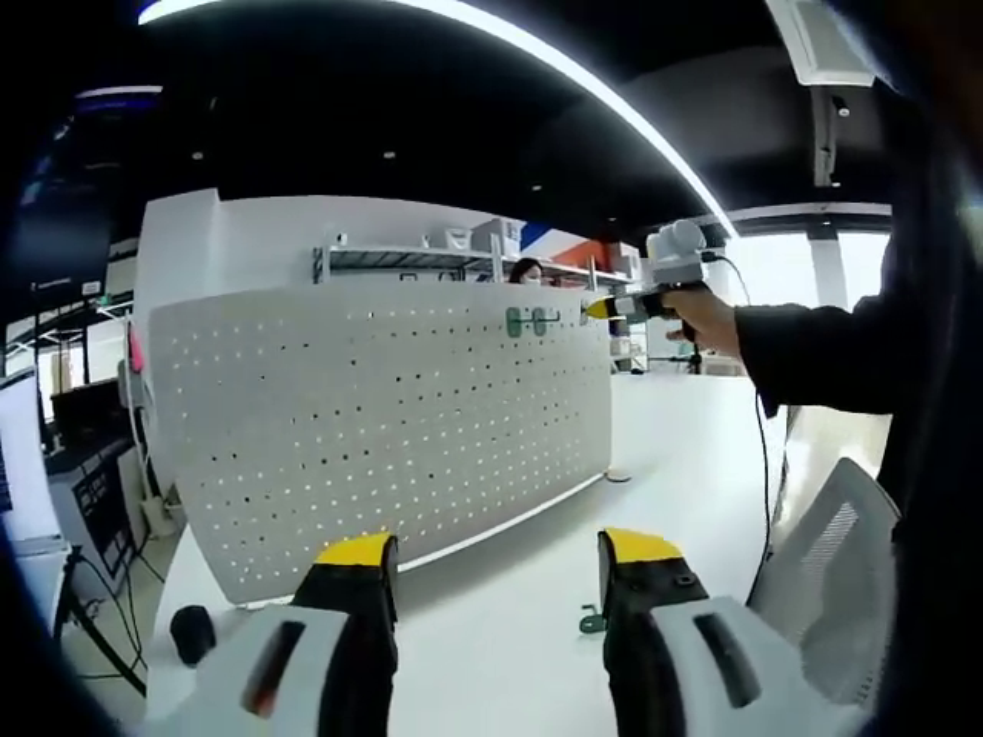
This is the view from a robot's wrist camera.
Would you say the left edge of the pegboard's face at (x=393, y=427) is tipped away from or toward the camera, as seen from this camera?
toward

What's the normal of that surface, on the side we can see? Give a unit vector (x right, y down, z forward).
x=0.58, y=0.03, z=-0.81

